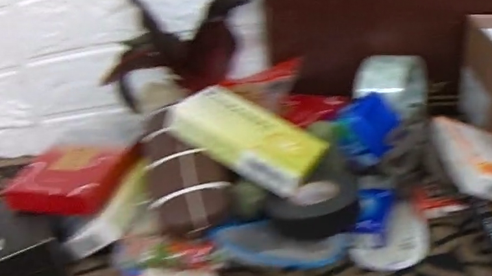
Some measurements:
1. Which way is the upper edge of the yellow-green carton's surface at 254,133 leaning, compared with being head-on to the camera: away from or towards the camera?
away
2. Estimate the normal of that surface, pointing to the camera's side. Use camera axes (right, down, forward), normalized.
[0.25, -0.80, -0.55]
